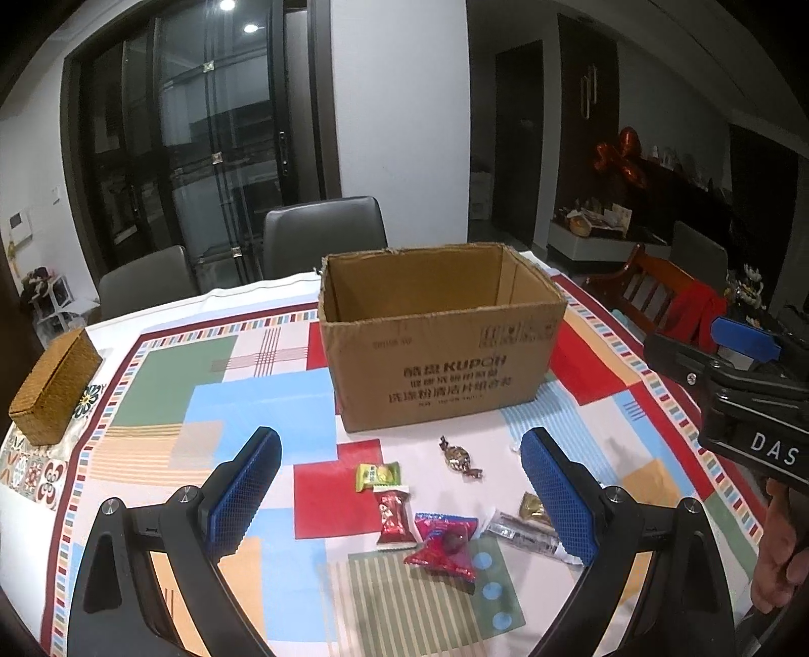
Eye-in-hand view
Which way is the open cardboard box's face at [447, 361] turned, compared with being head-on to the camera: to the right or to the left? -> Right.
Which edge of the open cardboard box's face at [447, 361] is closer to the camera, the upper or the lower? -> Upper.
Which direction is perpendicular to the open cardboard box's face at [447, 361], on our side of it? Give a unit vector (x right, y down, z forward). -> (0.16, 0.60, -0.79)
